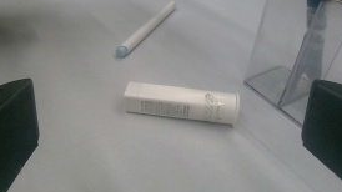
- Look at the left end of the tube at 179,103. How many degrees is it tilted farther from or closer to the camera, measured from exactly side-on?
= 3 degrees farther
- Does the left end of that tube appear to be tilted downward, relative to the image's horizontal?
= No
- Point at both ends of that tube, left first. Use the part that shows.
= 123,95 and 238,112
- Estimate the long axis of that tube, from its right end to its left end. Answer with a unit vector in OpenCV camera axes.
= x=-0.99, y=-0.13, z=0.08
